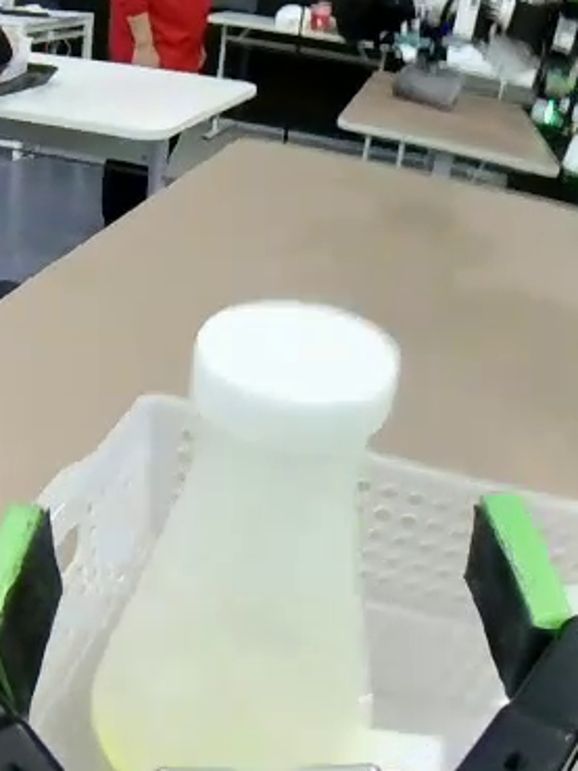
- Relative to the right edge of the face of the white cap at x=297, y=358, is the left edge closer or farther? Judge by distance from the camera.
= Closer
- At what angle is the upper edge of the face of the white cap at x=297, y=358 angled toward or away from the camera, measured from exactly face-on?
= 60 degrees away from the camera
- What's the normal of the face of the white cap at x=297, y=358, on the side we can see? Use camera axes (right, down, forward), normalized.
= x=0.13, y=-0.83, z=-0.53
